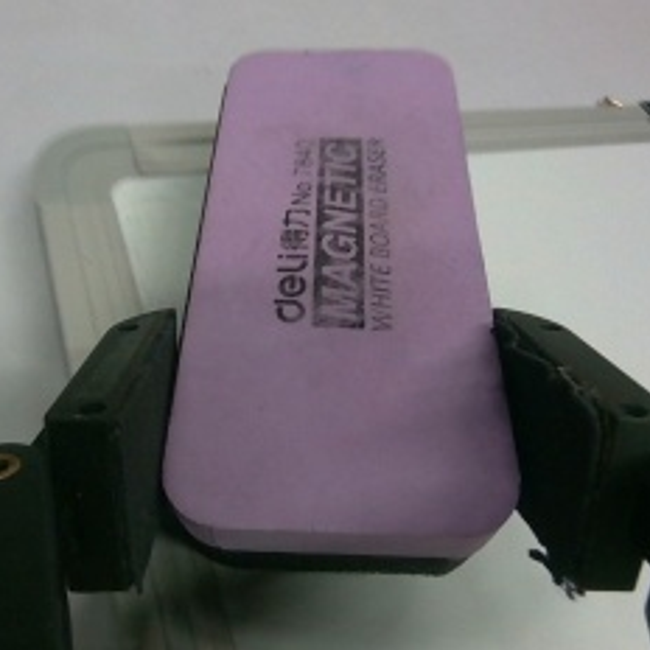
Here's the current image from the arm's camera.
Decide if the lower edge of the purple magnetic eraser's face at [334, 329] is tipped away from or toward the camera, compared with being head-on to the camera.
toward
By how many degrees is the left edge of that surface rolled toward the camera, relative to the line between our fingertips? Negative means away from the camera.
1
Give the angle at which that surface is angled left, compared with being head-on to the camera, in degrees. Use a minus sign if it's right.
-7
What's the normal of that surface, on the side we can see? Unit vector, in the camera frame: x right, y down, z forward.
x=0.09, y=-0.50, z=-0.86
